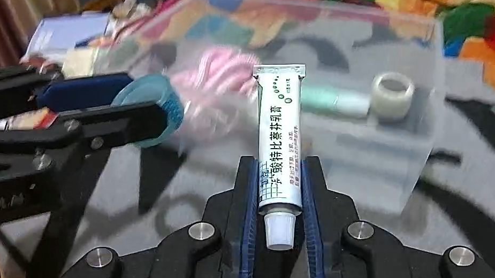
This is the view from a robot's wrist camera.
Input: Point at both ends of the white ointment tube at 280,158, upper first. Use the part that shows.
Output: 277,64 and 281,251
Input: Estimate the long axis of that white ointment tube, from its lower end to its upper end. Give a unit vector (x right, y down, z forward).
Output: [0.04, -0.85, 0.53]
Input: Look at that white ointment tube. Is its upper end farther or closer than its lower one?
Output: farther
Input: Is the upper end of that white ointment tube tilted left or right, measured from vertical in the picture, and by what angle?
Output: 1° left
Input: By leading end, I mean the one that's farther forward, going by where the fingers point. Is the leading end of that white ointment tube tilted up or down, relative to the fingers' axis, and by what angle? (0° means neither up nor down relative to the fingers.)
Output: 34° up
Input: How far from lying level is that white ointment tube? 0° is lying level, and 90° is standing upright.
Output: 14°
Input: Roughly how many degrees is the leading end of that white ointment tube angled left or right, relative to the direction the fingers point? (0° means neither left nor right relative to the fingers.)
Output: 1° left
